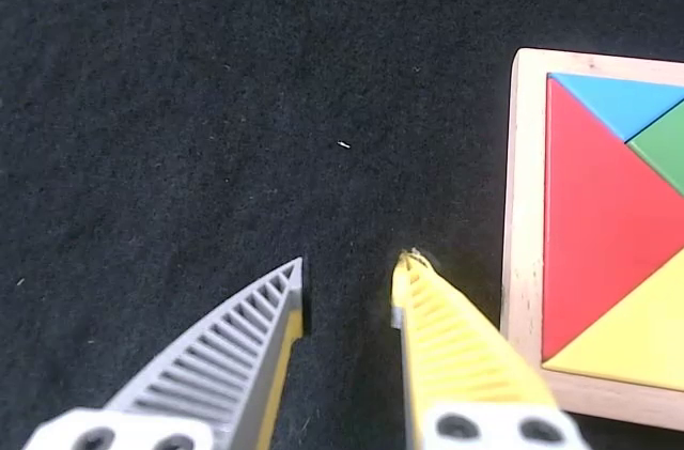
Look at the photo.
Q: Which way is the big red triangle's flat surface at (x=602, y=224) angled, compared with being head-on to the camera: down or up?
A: up
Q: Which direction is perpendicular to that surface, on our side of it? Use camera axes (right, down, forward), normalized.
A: (-0.06, -0.28, -0.96)
